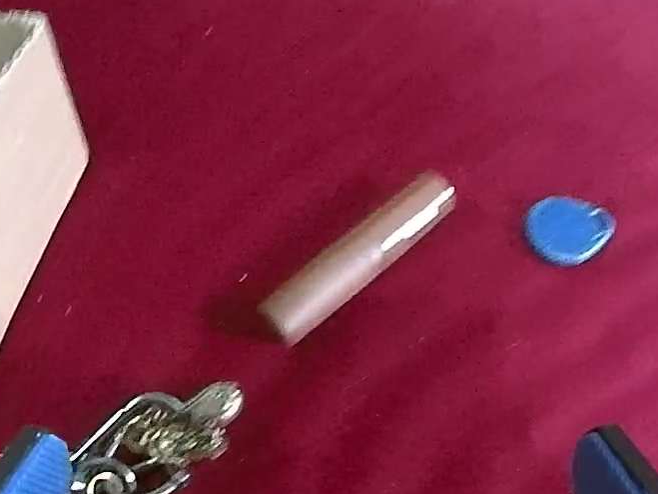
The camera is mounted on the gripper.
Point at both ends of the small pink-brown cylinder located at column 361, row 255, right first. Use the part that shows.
column 448, row 181 and column 273, row 329

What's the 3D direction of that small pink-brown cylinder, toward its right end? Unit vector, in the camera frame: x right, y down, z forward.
(0.73, -0.60, 0.33)

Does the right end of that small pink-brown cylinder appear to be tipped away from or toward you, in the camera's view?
Away.

